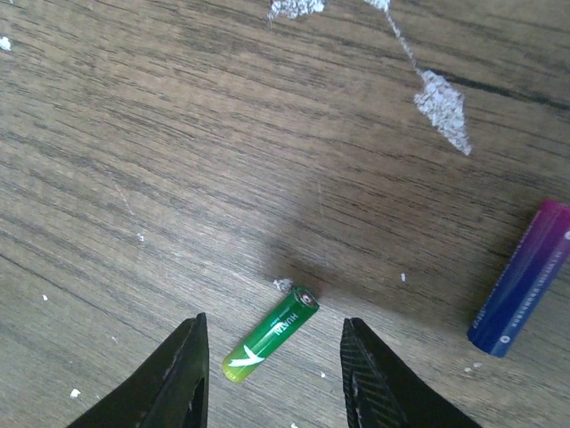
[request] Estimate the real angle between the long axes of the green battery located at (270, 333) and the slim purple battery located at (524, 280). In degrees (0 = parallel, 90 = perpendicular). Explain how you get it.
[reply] Ends: right (310, 293); left (227, 375)
Axis, left to right (right, down, forward): [0.63, -0.72, -0.29]
Other ends: upper (568, 206); lower (483, 350)
Other axis, lower to upper: [0.34, -0.91, -0.25]
Result: 20°.
